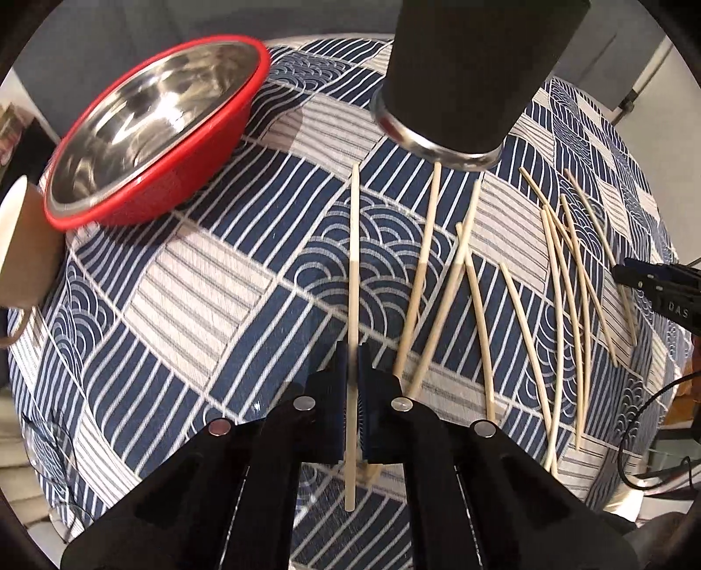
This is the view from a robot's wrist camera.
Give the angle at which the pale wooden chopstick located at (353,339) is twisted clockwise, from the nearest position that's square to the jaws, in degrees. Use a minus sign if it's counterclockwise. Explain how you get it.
Ends: upper (355,163); lower (349,511)
Axis, lower to upper (right, down, forward): (0.02, -0.95, 0.31)
Fingers: (-0.02, -0.26, 0.96)
Result: 1
